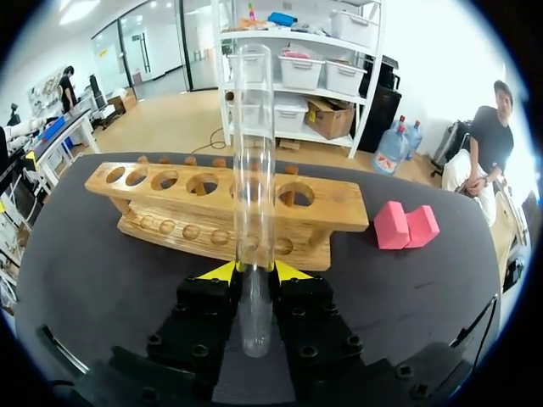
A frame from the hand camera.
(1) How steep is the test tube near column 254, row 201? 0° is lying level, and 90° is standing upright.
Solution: 38°.
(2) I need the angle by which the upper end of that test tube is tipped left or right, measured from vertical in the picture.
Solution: 1° left.
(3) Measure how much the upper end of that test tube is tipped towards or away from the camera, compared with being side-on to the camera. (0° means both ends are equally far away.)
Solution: 1° towards the camera.
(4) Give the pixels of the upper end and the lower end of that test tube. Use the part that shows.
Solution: column 254, row 44 and column 257, row 357
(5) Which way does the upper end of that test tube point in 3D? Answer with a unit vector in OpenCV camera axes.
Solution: [-0.01, -1.00, -0.02]
